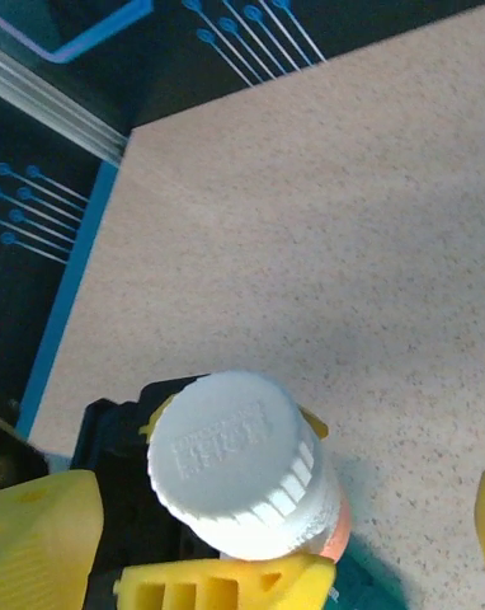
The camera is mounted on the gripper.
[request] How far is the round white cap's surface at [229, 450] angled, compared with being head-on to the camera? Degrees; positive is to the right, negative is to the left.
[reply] -19
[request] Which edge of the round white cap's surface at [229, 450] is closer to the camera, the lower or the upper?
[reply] Lower.
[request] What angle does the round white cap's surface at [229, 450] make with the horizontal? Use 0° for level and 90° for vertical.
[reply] 26 degrees.
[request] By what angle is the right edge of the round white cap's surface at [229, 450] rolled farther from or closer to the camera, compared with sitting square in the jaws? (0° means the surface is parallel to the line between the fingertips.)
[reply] 12 degrees closer.
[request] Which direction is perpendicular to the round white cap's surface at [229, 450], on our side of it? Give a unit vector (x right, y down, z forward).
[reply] x=-0.29, y=-0.58, z=-0.76
